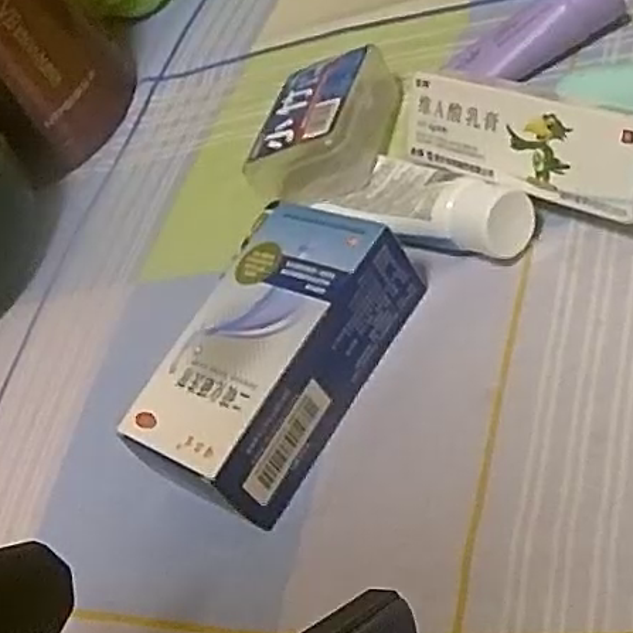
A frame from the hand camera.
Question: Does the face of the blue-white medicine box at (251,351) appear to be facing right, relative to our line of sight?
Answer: No.

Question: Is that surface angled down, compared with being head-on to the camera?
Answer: No.

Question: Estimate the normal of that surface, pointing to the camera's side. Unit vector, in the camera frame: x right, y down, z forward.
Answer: x=-0.47, y=-0.61, z=-0.64

